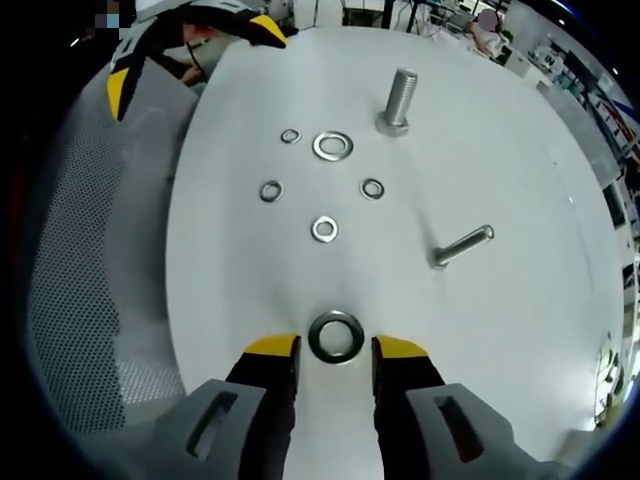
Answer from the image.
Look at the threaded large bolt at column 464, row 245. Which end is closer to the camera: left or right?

the right end

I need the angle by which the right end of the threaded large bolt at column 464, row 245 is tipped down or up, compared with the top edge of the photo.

29 degrees up

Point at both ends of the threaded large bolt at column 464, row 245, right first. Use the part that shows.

column 492, row 228 and column 434, row 261

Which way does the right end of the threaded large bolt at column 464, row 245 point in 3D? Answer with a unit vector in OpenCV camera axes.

x=-0.03, y=-0.32, z=-0.95

